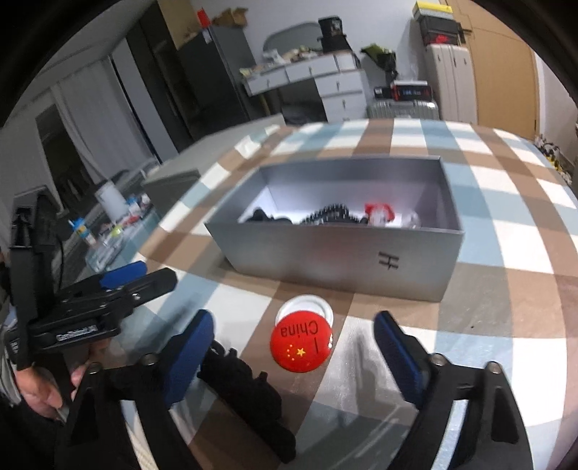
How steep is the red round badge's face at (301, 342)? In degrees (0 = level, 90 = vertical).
12 deg
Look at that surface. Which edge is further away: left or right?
left
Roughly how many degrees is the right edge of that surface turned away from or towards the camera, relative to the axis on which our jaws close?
towards by 17 deg
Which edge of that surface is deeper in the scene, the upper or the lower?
upper
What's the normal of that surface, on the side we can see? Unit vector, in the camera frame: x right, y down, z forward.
x=-0.30, y=-0.58, z=-0.76
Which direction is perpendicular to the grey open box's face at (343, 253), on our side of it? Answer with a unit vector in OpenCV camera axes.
x=-0.39, y=0.67, z=-0.63
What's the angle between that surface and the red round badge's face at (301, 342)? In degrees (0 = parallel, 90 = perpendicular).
78 deg
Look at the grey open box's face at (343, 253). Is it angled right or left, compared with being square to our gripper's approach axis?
left
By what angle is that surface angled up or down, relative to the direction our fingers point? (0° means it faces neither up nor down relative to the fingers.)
down by 35 deg
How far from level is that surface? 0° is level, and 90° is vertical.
89 deg
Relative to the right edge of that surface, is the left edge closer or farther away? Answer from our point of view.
farther away
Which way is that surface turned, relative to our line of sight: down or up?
down
